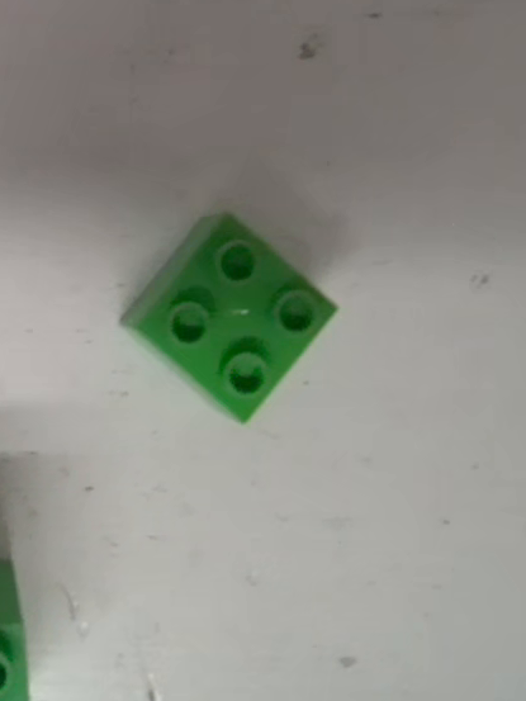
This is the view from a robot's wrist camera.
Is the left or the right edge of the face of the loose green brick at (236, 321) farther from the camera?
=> Right
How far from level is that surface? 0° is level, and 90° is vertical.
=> 1 degree
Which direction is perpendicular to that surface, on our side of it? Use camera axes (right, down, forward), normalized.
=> (0.34, 0.07, -0.94)
